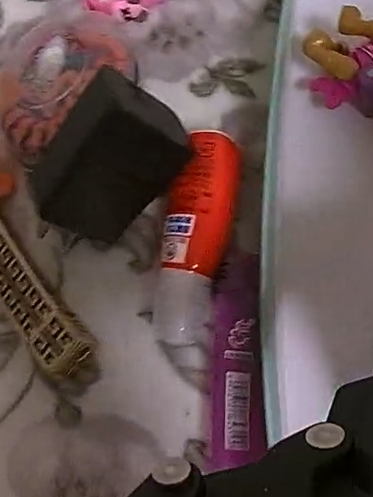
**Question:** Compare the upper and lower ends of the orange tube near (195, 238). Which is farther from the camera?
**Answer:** upper

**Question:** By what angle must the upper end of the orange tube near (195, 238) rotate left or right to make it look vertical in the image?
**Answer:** turn it left by 13 degrees

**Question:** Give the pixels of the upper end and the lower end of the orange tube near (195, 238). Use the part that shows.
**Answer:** (223, 133) and (174, 344)

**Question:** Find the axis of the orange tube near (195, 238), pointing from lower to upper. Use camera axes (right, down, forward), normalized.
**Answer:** [0.24, -0.96, 0.11]

